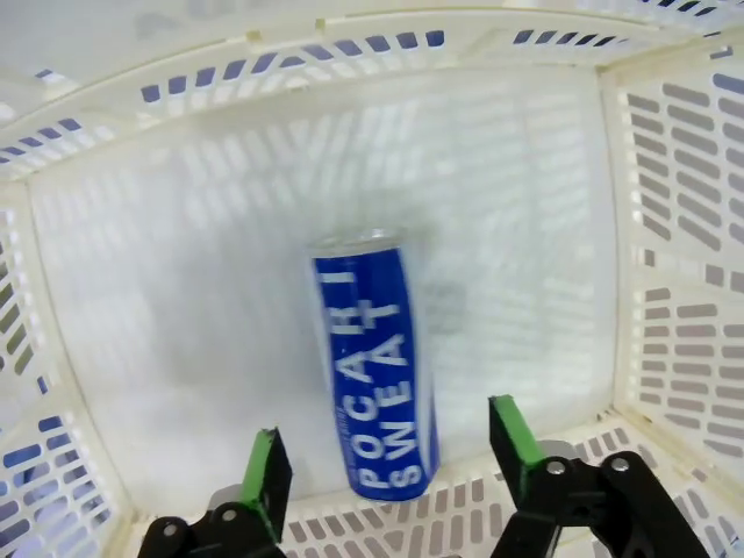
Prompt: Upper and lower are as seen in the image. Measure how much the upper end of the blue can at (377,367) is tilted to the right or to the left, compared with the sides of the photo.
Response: 8 degrees left

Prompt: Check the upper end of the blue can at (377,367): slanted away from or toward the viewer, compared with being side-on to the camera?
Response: toward

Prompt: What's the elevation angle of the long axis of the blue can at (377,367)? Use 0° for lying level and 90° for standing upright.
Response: 1 degree

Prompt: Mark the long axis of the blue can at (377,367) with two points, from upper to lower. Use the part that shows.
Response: (358,233) and (397,501)

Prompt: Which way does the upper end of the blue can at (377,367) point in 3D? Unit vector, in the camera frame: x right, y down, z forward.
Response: [-0.14, -0.97, -0.21]

